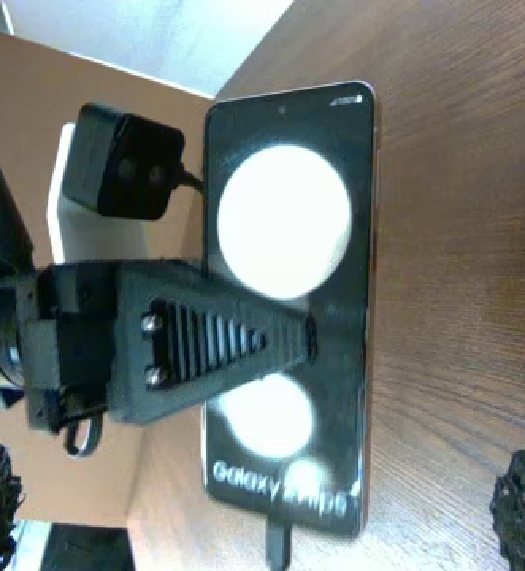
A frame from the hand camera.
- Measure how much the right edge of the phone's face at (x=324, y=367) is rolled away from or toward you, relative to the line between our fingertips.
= 33° toward
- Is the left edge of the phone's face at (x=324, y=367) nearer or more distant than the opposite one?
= more distant
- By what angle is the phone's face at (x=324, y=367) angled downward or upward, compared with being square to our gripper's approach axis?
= 24° up
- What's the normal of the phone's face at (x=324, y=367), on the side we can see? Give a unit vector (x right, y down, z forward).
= [-0.54, 0.01, -0.84]
